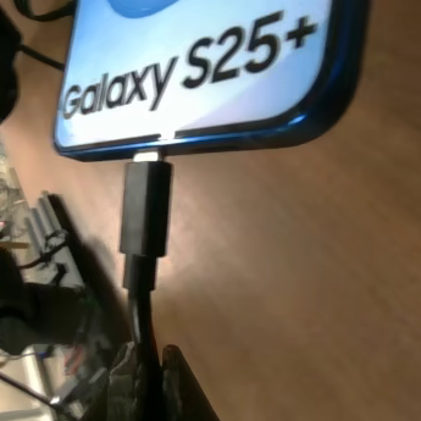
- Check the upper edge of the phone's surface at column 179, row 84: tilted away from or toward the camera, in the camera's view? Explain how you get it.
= Normal (right, down, forward): [-0.60, -0.18, -0.78]
Result: Away
